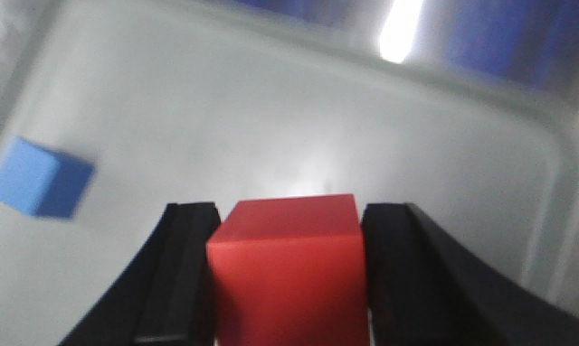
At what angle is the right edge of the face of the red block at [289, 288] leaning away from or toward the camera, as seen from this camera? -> 1° toward.
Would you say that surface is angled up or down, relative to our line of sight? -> Down.
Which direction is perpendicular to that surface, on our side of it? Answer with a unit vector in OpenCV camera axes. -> (-0.02, 0.31, -0.95)
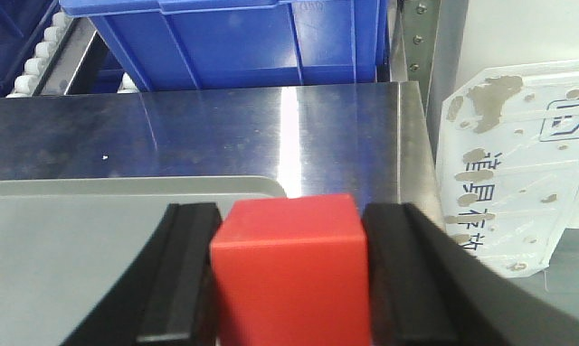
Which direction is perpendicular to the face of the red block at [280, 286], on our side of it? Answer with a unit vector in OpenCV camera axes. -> (0.12, 0.31, -0.94)
